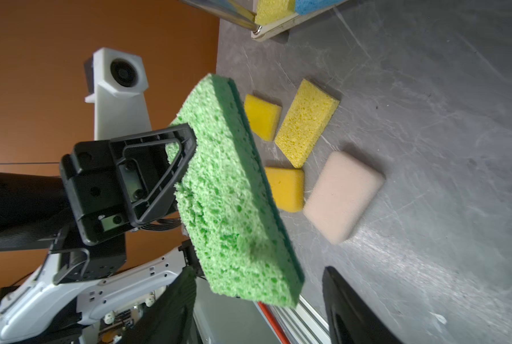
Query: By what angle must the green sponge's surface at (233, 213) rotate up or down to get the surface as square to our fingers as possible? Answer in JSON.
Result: {"turn": "down", "degrees": 11}
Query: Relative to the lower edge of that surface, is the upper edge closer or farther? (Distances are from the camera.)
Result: Closer
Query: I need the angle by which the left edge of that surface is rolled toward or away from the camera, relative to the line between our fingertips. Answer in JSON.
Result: {"direction": "away", "degrees": 36}
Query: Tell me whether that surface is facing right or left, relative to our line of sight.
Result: Left
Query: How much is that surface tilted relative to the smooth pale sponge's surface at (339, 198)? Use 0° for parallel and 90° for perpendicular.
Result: 21°
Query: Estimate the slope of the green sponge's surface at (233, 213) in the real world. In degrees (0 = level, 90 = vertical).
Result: 20°
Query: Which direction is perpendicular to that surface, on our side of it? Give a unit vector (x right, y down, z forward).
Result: x=-0.59, y=0.24, z=-0.77
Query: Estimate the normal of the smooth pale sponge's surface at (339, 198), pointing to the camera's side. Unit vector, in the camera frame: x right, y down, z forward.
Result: x=-0.82, y=0.03, z=-0.57
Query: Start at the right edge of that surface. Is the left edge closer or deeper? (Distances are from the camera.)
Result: Deeper
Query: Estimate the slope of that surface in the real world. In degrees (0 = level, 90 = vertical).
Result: 1°
